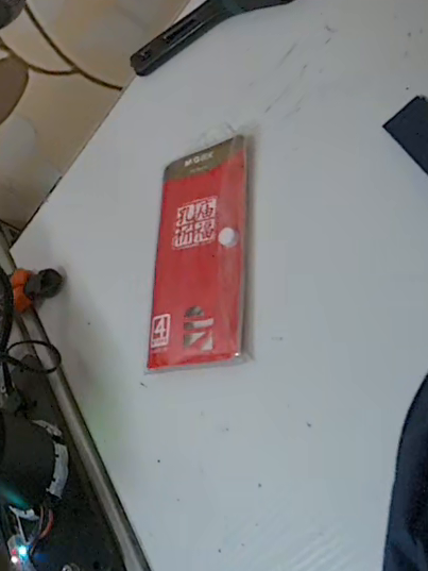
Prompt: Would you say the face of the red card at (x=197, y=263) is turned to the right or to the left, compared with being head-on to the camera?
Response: left

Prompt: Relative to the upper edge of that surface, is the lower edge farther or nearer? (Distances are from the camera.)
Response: nearer

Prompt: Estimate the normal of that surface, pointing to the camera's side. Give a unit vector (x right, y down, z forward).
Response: [-0.62, -0.36, -0.70]

